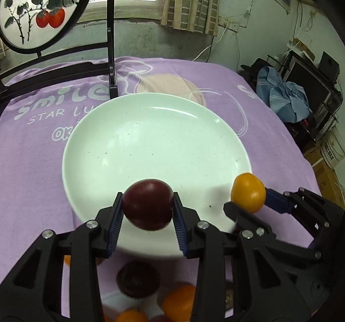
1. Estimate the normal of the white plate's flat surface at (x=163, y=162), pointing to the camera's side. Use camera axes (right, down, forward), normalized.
(0.22, -0.55, -0.81)
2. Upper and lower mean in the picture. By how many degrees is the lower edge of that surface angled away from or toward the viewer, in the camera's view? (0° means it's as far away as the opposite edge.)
Toward by 33 deg
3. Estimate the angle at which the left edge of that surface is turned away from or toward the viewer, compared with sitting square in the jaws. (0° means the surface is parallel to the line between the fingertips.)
Toward by 4 deg
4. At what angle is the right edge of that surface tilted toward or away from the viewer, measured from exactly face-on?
Away by 12 deg
